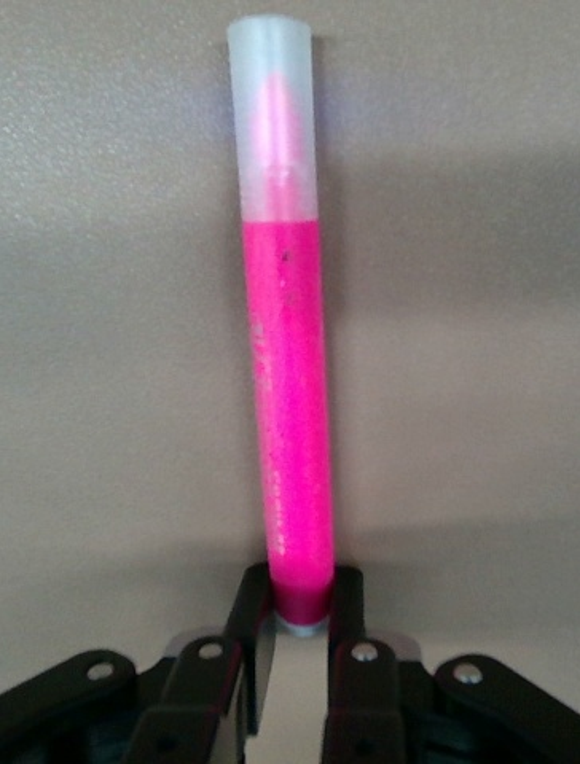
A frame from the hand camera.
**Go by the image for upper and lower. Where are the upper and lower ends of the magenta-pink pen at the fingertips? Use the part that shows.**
<270, 16> and <304, 632>

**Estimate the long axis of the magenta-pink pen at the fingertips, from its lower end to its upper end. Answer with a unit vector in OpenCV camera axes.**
[-0.05, -0.96, -0.28]

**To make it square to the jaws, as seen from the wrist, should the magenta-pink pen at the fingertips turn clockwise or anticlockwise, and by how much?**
turn it 1 deg clockwise

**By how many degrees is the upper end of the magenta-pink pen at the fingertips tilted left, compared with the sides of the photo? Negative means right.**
3

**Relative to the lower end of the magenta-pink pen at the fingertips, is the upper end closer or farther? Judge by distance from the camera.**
closer

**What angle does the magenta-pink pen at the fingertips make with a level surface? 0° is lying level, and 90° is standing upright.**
1 deg

